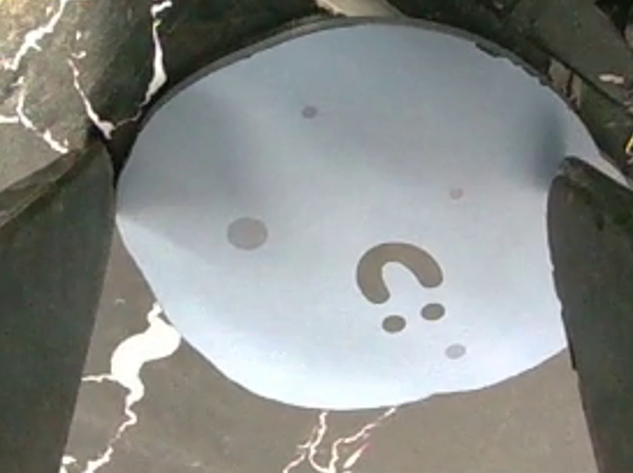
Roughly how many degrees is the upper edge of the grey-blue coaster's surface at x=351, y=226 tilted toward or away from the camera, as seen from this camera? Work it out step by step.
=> Normal (right, down, forward): (-0.02, 0.63, -0.78)
Result: Toward by 38 degrees.
